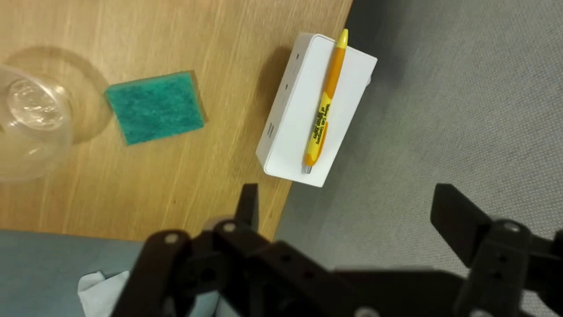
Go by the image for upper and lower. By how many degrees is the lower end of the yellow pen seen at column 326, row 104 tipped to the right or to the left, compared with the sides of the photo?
14° left
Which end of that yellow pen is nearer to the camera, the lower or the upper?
Upper
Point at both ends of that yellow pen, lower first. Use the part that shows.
column 308, row 173 and column 345, row 28
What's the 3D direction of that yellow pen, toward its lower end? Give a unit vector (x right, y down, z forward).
[-0.20, 0.92, 0.32]
